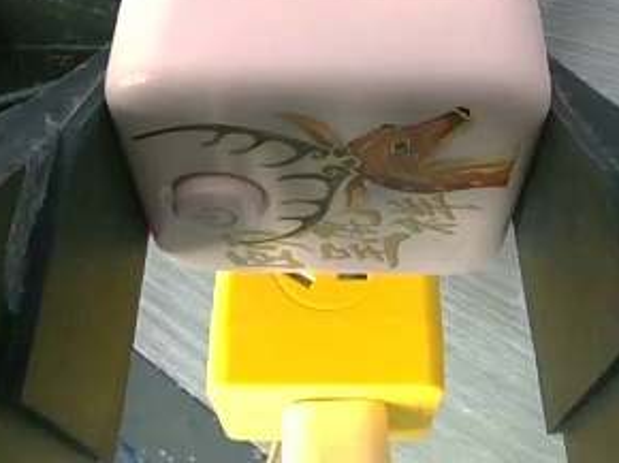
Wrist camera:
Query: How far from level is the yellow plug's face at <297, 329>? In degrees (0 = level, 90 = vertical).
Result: 50 deg.
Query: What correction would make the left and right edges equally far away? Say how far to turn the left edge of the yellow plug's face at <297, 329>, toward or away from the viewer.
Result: Turn it 2 deg toward the viewer.
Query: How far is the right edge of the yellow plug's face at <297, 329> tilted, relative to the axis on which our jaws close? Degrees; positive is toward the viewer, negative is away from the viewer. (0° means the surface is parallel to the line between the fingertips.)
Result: -1
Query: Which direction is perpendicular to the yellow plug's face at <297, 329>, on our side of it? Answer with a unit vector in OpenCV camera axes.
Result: [-0.02, -0.17, -0.98]
